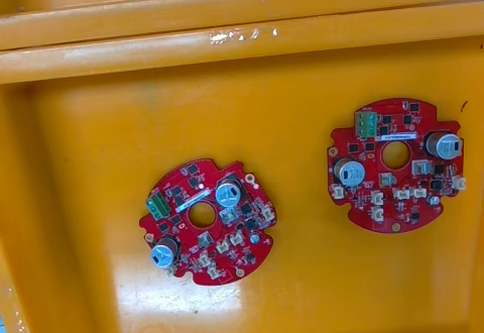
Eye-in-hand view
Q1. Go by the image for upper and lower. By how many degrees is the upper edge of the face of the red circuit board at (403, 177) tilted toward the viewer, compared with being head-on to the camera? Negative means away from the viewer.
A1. 12

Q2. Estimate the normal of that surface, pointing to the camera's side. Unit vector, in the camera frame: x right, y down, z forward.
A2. x=0.02, y=0.17, z=-0.99

